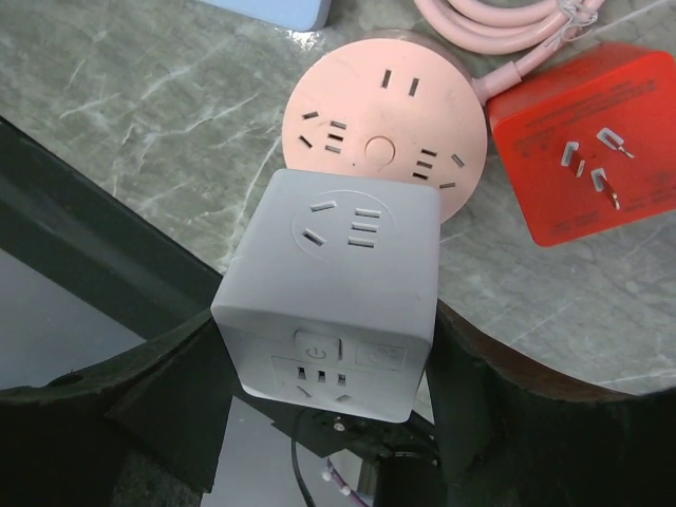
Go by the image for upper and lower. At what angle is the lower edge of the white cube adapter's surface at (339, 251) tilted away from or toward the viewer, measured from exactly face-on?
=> Toward by 39 deg.
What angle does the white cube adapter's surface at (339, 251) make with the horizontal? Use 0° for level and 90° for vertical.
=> 73 deg.
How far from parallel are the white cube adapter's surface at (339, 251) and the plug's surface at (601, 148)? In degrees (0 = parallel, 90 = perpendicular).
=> 70 deg.
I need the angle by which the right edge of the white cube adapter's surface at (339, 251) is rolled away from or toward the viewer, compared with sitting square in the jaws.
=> Away by 1 deg.
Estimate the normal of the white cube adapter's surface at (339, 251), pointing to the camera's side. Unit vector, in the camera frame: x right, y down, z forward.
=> x=-0.01, y=-0.62, z=-0.78
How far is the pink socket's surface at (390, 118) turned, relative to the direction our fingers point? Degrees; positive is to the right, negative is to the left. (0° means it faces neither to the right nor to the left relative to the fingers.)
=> -12
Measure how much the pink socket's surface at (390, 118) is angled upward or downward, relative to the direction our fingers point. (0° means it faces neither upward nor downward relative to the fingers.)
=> Up by 17 deg.
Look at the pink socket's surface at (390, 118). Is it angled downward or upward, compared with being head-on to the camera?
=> Down.
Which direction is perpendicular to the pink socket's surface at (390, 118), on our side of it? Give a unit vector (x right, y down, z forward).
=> x=-0.22, y=0.54, z=-0.81
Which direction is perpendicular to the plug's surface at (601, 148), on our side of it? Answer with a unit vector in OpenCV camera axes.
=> x=-0.24, y=0.50, z=-0.83
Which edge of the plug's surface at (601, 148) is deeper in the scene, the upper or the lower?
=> Lower.
